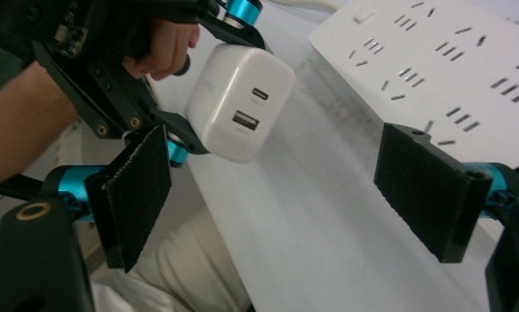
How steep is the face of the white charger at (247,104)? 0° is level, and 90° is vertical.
68°
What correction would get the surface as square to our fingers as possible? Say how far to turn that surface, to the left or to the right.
turn it 14° to the left
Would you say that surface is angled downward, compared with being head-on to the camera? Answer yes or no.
yes
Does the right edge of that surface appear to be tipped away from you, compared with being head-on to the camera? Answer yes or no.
yes
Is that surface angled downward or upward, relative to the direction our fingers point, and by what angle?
3° downward
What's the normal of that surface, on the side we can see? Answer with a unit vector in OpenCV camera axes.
[0.27, 0.35, -0.90]
